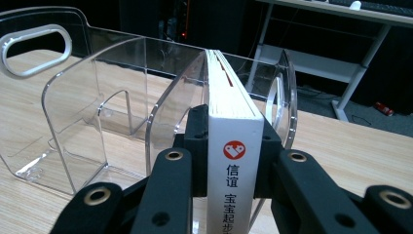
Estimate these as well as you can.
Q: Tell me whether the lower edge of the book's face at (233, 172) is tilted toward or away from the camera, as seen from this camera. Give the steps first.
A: Normal (right, down, forward): [0.03, 0.37, -0.93]
Result: away from the camera
